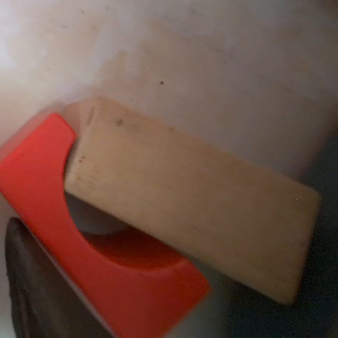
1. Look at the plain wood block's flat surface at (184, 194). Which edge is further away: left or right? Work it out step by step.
Normal (right, down, forward): [0.53, 0.05, -0.84]
Result: right
